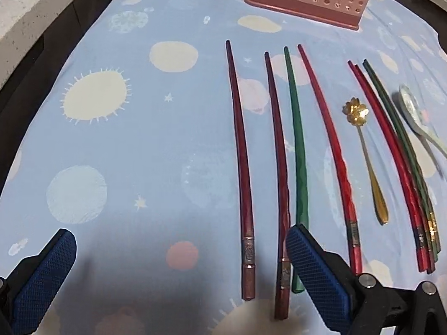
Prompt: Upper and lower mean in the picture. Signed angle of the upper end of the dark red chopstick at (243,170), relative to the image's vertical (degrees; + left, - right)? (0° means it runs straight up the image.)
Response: 5

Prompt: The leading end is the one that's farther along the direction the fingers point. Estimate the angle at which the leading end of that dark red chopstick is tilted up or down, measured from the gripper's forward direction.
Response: up by 45 degrees

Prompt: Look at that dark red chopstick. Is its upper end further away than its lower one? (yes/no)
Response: yes

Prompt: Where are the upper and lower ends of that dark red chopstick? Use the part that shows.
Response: (227,40) and (248,300)

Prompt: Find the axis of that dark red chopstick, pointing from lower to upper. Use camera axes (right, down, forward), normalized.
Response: (-0.04, -0.89, 0.45)

